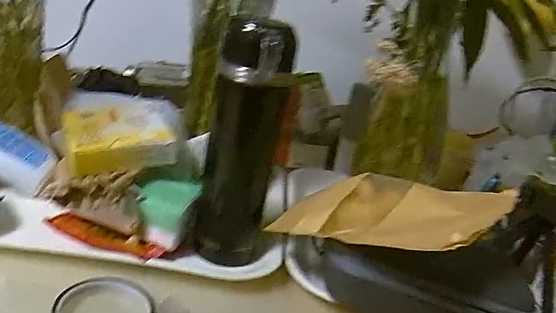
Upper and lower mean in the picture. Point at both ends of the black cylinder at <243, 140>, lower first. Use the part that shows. <222, 264> and <263, 18>
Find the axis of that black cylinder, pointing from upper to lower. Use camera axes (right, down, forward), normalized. x=-0.20, y=0.89, z=0.40
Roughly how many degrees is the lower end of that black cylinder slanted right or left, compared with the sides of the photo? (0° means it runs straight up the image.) 9° left.
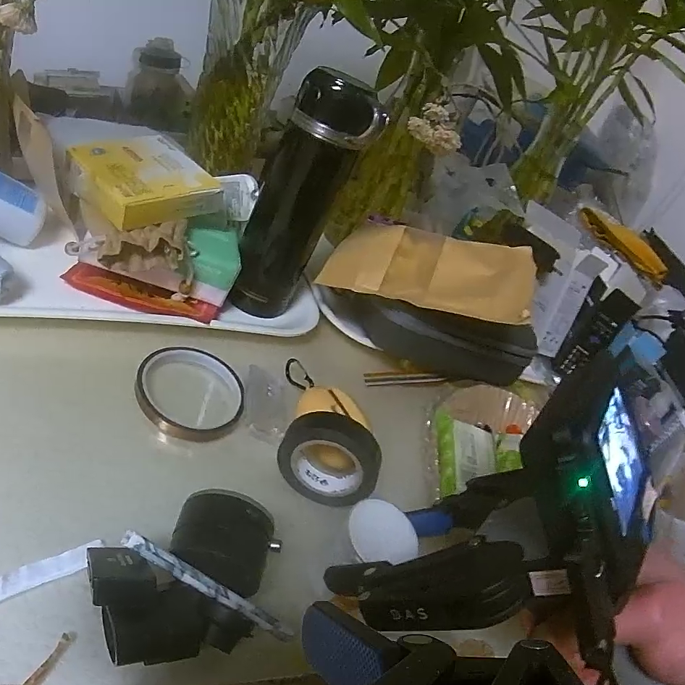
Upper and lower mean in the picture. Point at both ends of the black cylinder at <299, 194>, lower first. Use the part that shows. <248, 313> and <348, 76>
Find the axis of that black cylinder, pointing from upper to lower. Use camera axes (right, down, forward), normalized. x=-0.45, y=0.69, z=0.56
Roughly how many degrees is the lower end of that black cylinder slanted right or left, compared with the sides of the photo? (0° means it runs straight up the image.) 23° left.
